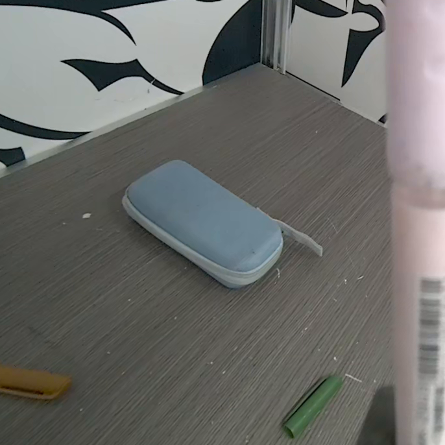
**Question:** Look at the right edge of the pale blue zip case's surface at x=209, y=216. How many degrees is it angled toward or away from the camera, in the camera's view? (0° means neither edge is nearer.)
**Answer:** Toward by 7°

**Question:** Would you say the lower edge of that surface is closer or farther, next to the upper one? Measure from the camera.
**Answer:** Closer

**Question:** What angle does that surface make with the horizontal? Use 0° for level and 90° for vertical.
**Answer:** 4°

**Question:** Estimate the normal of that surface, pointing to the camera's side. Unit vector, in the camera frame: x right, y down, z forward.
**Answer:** x=-0.08, y=-0.66, z=-0.75

